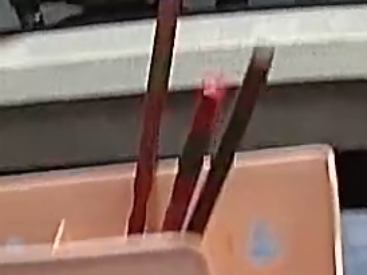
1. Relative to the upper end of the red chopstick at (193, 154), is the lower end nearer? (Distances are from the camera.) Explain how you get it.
Ends: lower (169, 233); upper (216, 75)
Axis, upper to lower (right, down, forward): [-0.20, 0.71, 0.67]
Result: no
